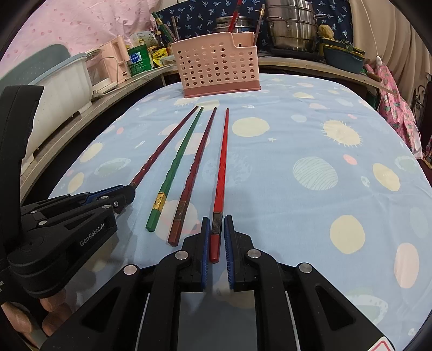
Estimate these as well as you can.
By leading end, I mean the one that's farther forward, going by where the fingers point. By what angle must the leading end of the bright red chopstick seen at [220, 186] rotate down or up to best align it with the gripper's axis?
turn it 34° down
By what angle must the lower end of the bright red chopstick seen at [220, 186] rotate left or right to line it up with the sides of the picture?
turn it 5° right
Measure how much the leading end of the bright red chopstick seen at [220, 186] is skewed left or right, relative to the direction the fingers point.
6° right
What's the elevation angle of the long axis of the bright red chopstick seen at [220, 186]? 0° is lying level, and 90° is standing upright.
0°
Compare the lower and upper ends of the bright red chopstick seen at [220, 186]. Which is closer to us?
lower
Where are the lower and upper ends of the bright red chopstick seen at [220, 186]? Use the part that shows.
[213, 263] and [227, 108]
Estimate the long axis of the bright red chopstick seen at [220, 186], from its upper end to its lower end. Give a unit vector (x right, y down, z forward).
x=-0.09, y=0.72, z=-0.69
